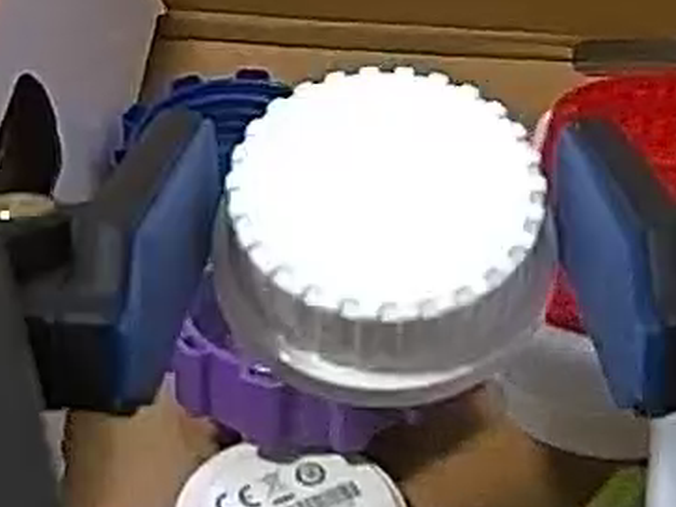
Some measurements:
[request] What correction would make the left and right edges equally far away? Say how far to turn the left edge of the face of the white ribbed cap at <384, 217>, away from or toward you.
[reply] 0°
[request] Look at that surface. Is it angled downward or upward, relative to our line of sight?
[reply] up
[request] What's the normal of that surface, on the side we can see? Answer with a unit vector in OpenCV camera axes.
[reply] (-0.03, -0.56, -0.83)
